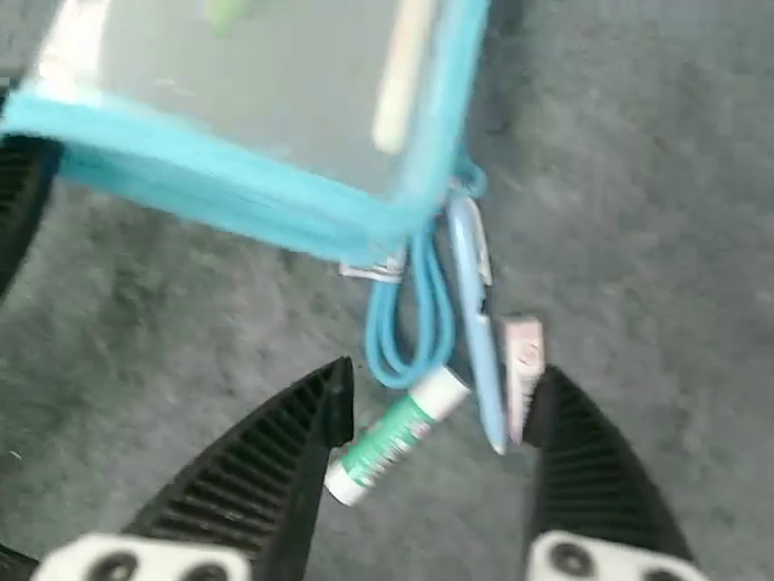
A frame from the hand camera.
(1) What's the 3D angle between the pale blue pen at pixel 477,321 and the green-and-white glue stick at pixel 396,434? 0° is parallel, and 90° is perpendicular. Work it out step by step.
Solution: Ends: upper 456,194; lower 499,453
Axis, lower to upper (right, down, forward): x=-0.18, y=-0.97, z=-0.13
Other ends: right 457,376; left 332,495
Other axis, left to right: x=0.72, y=-0.69, z=-0.07
Result: 56°
